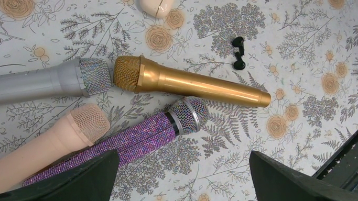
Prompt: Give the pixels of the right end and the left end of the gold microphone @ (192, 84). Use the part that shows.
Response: (270, 100) and (114, 69)

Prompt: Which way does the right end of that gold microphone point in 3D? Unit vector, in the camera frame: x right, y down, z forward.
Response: x=0.93, y=0.15, z=0.33

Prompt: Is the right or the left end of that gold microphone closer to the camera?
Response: Left.

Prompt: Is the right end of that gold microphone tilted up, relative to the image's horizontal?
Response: No.

